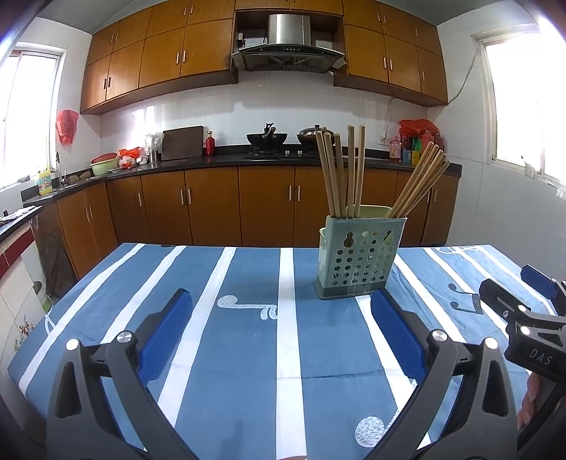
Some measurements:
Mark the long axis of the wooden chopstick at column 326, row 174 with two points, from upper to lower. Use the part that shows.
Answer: column 318, row 131 and column 332, row 217
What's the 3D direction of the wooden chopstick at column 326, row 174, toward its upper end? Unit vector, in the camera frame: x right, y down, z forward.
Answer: (-0.26, -0.70, -0.67)
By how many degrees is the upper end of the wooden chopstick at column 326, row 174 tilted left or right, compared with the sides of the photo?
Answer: Left by 10°.
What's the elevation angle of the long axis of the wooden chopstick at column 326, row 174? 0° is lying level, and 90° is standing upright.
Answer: 63°.
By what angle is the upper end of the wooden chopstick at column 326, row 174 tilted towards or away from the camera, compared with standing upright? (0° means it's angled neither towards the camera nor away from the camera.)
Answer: Towards by 24°.
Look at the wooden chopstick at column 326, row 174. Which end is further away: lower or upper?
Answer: Lower.
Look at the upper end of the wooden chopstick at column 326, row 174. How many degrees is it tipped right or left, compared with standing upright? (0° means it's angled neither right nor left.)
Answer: Left by 12°.
